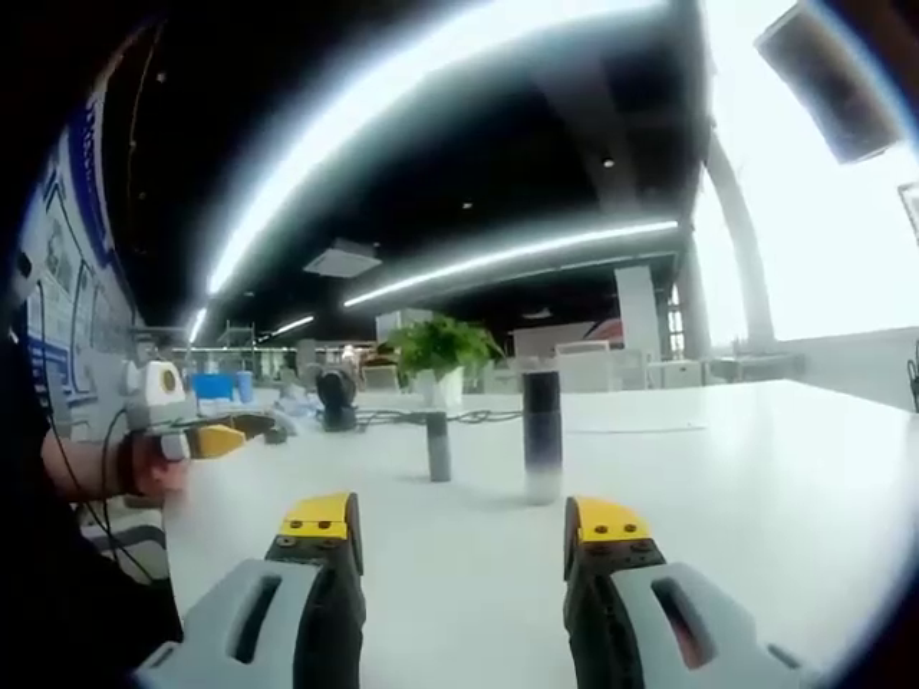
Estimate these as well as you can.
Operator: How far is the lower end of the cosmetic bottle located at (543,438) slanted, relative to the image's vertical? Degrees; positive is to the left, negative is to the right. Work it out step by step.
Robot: Ends: lower (544,504); upper (540,371)
Result: -2
